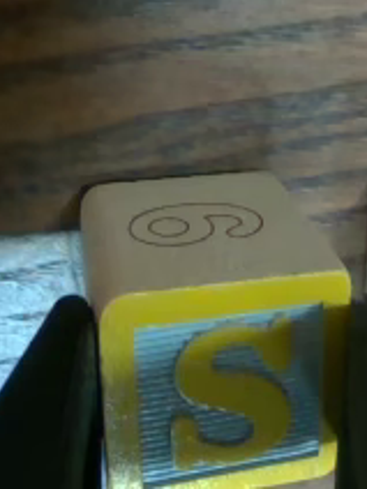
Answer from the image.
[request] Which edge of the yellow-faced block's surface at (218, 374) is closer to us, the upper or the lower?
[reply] The upper edge
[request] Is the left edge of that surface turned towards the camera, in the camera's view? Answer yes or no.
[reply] Yes
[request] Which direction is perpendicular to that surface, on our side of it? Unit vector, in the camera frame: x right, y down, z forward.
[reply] (0.13, 0.36, -0.92)
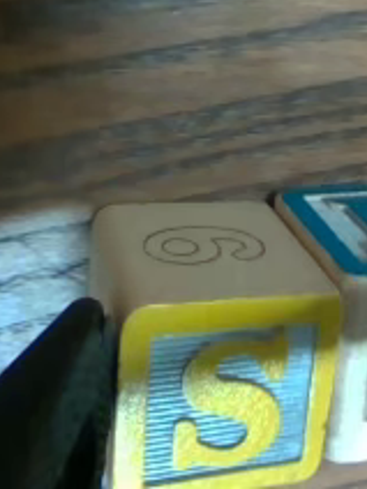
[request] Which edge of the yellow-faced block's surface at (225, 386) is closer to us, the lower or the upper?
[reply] The upper edge
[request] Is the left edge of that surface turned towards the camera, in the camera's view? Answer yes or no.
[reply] Yes
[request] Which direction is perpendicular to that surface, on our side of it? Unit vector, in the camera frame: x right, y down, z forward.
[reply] (0.22, 0.39, -0.89)
